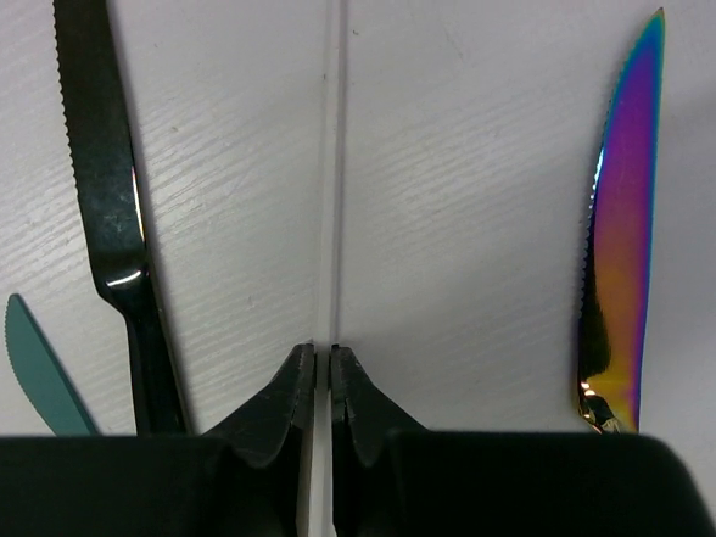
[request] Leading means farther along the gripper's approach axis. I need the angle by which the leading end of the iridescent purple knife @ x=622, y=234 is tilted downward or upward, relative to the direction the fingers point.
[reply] Up by 49°
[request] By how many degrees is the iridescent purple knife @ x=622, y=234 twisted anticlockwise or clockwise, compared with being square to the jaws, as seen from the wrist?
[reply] Clockwise by 2°
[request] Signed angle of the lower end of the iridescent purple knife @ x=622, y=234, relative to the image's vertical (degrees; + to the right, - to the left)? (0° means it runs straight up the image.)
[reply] -6
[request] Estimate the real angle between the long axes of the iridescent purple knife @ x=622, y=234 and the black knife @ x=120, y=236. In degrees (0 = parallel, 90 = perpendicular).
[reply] 11°
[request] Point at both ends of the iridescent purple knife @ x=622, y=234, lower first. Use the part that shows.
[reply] x=602, y=432 and x=645, y=12
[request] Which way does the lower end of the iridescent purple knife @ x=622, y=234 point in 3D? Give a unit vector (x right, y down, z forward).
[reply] (-0.03, 1.00, 0.09)
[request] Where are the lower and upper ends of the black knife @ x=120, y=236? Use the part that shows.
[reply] x=166, y=438 and x=67, y=0
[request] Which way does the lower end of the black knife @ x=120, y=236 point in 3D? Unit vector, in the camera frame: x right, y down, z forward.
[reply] (0.16, 0.98, 0.11)
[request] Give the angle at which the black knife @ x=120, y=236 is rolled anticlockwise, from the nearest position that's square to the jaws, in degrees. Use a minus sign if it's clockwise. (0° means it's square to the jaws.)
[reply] 12
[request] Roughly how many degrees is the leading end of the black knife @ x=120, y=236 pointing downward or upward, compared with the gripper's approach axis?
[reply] Up by 49°
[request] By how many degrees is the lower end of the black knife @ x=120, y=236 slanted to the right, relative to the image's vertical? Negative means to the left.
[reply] 13
